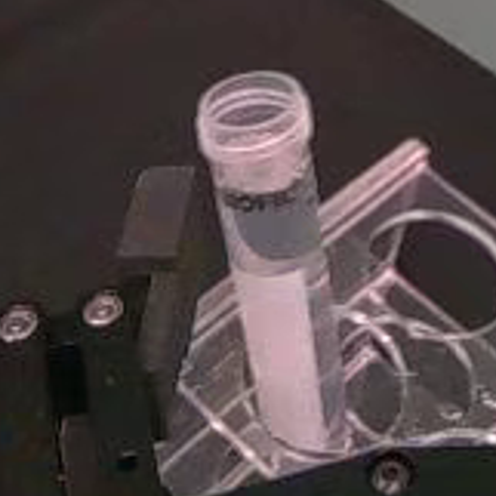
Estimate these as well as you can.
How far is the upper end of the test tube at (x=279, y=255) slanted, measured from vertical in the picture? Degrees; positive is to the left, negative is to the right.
10
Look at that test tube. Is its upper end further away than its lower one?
no
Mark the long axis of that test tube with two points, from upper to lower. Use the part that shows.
(x=247, y=73) and (x=314, y=456)
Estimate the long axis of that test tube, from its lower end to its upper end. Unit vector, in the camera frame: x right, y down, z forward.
[-0.16, -0.76, -0.63]
